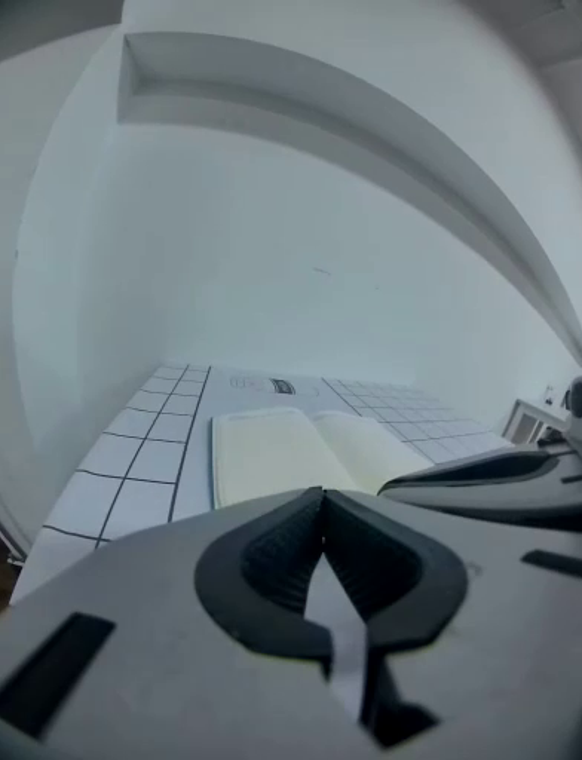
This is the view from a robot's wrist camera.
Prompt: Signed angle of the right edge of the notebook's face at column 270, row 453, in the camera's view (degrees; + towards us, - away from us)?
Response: -10

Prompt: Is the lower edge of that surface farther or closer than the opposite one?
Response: closer

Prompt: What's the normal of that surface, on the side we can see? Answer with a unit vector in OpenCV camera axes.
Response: (0.17, -0.94, -0.31)

